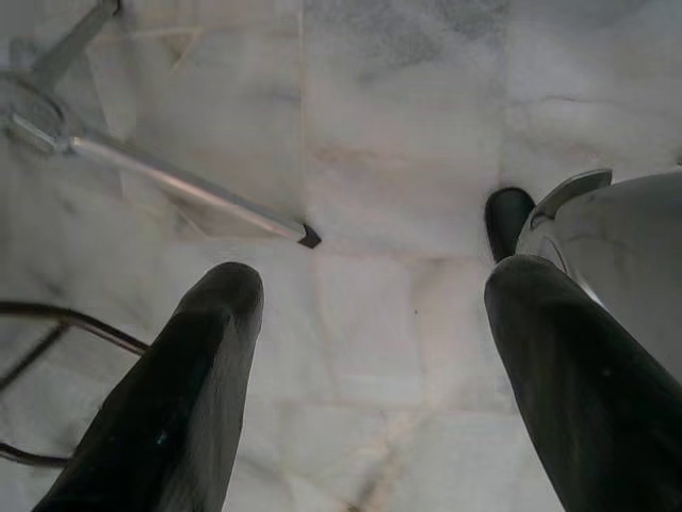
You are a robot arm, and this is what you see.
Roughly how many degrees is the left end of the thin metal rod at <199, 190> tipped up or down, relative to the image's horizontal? 24° up
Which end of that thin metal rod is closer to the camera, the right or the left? left
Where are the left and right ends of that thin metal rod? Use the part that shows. <72, 134> and <306, 237>
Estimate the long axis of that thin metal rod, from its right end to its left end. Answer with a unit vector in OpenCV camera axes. (-0.64, -0.28, -0.72)
